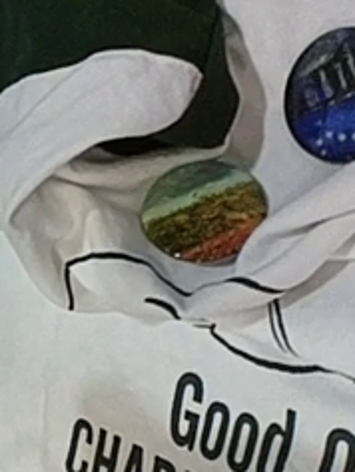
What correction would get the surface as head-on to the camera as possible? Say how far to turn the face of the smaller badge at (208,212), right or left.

0°.

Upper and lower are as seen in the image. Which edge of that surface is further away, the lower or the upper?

The upper edge.

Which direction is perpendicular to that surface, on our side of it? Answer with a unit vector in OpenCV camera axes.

[-0.04, -0.55, -0.83]

